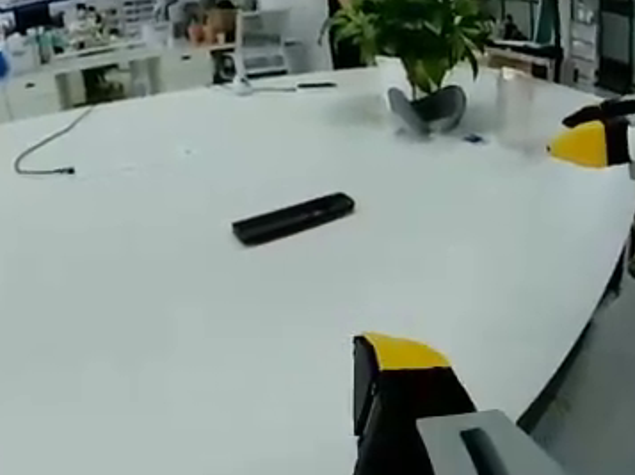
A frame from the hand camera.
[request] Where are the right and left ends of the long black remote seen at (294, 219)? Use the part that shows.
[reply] (352, 200) and (235, 237)
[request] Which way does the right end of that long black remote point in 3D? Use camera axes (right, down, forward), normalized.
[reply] x=0.84, y=-0.28, z=0.48
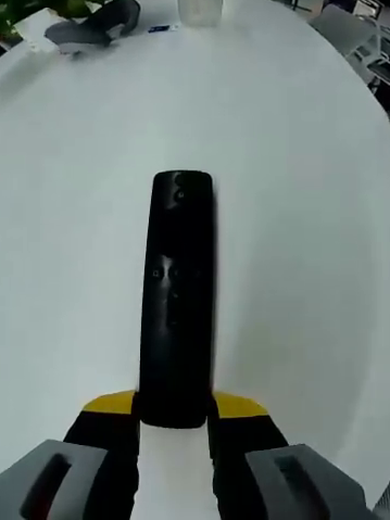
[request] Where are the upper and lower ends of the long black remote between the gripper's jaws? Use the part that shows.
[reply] (183, 170) and (173, 427)
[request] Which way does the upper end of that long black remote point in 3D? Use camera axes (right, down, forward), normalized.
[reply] x=0.02, y=-0.97, z=0.23
